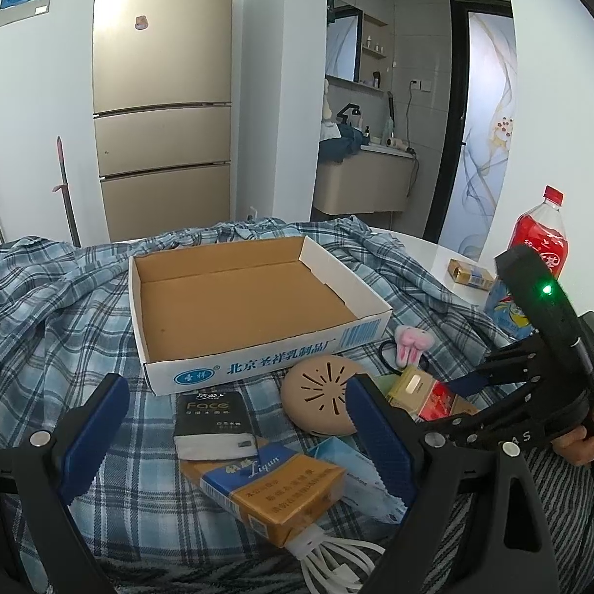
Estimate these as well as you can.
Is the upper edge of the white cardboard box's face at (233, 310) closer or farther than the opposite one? farther
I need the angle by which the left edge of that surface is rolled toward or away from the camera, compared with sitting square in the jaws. toward by 2 deg
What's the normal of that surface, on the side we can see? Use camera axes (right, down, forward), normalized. (0.16, -0.81, -0.57)
